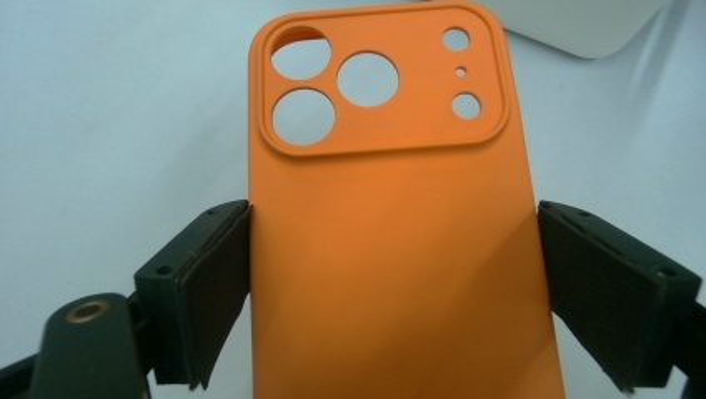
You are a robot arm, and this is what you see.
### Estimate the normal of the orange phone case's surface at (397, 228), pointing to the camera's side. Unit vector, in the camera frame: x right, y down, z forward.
(-0.02, -0.15, -0.99)

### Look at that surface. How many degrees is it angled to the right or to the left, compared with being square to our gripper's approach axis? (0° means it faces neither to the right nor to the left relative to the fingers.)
left by 1°

